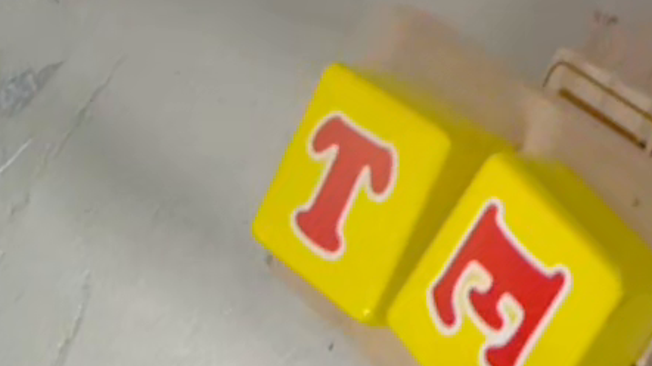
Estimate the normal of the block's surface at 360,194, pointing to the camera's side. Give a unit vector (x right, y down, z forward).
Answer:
[-0.67, -0.10, -0.73]
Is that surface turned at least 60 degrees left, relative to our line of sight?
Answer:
no
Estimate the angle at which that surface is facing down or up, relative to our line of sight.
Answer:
7 degrees up
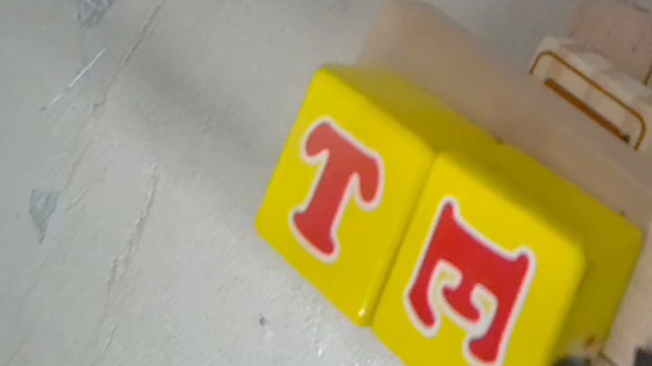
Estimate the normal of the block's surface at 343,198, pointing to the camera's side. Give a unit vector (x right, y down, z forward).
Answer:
[-0.70, 0.05, -0.71]
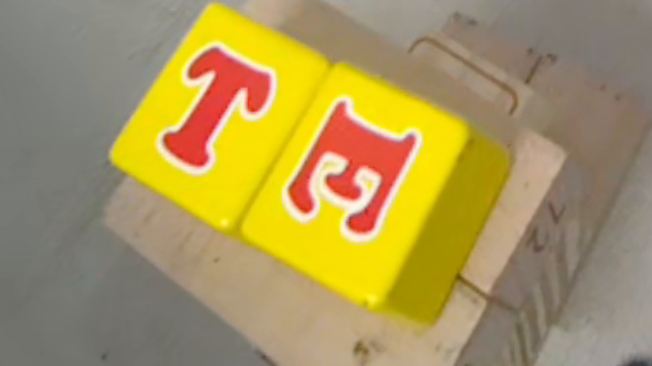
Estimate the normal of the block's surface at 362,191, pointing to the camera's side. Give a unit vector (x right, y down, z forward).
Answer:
[-0.48, -0.27, -0.84]
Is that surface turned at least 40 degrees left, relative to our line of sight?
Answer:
no
